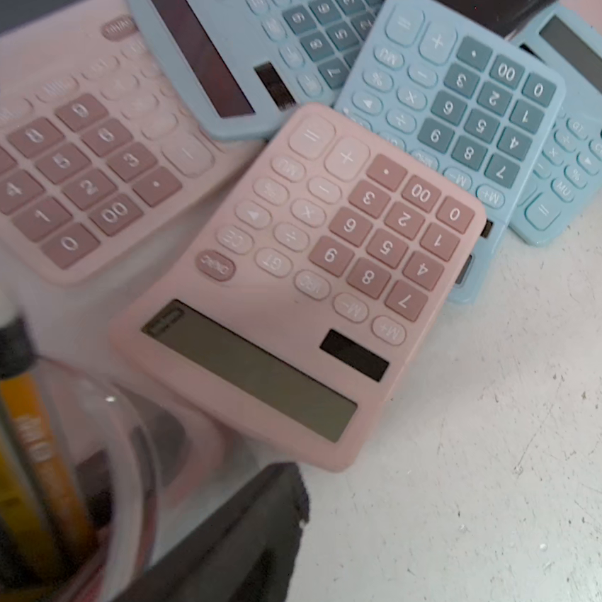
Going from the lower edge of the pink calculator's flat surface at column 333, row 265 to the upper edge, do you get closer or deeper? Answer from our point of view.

deeper

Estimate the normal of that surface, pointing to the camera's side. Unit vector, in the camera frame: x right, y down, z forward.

x=-0.19, y=-0.18, z=-0.97

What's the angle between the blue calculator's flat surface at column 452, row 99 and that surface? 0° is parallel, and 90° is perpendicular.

18°

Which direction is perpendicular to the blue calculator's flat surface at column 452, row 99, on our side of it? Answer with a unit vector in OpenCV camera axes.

x=-0.31, y=0.11, z=-0.94

